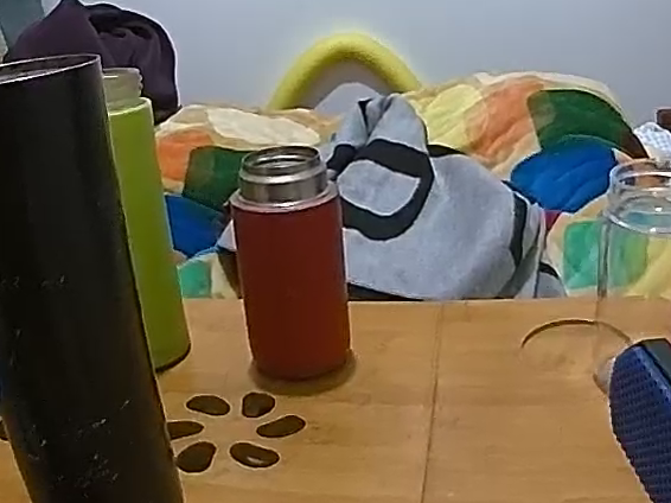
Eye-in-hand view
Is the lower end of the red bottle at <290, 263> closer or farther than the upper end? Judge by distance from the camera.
farther

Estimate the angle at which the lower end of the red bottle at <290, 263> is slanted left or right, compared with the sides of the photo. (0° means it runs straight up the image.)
8 deg right

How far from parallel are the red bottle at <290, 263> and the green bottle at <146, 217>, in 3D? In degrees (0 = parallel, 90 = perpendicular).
1 deg

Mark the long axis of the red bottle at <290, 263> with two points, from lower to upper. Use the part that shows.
<306, 379> and <275, 148>

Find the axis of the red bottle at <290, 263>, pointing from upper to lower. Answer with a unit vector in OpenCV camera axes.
(0.11, 0.93, 0.35)

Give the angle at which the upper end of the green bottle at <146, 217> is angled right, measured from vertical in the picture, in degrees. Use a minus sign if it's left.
-10

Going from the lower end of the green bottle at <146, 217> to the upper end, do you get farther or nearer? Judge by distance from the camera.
nearer

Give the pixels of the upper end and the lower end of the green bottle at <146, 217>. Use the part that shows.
<122, 67> and <173, 366>

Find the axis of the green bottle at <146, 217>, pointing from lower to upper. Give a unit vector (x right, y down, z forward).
(-0.09, -0.93, -0.36)

